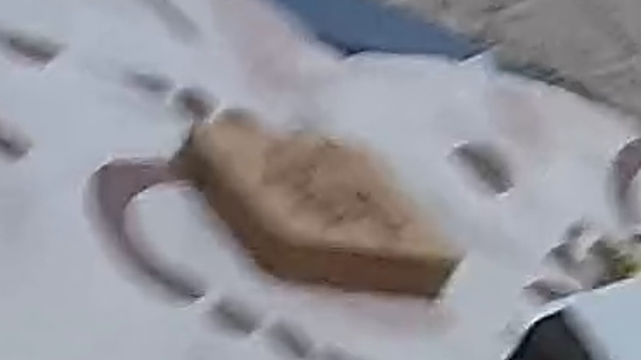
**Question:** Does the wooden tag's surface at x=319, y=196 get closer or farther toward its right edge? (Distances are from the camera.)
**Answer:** Farther

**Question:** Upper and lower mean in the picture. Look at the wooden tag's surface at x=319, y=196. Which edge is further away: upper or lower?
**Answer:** Upper

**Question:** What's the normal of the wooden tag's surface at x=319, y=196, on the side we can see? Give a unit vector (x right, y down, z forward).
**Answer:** x=0.40, y=-0.83, z=-0.39

